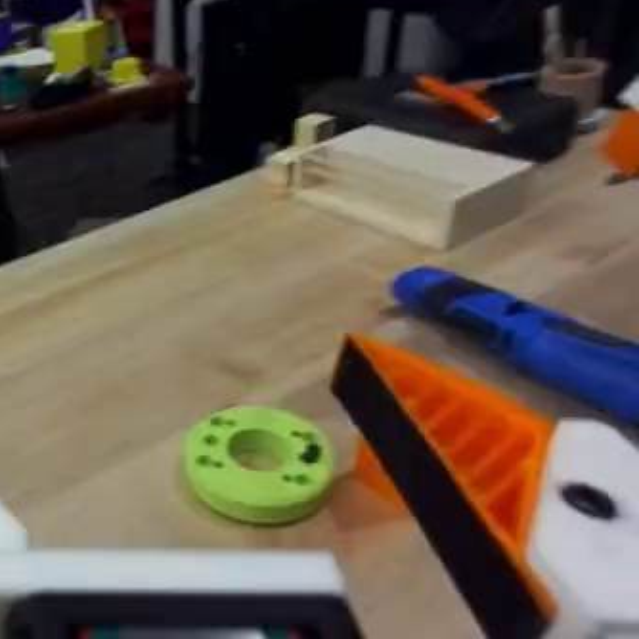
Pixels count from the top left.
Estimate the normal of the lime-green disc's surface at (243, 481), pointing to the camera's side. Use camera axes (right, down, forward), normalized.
[0.07, -0.83, -0.55]
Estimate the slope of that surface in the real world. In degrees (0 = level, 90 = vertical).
0°
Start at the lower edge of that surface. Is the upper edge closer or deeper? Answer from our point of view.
deeper
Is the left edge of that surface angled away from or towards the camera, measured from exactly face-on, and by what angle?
towards the camera by 3°
